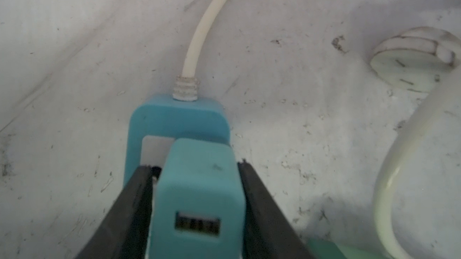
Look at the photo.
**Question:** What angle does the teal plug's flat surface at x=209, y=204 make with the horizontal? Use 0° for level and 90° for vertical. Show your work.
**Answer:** Normal (right, down, forward): (0.10, 0.26, -0.96)
Up: (0.11, 0.23, -0.97)
Result: 2°

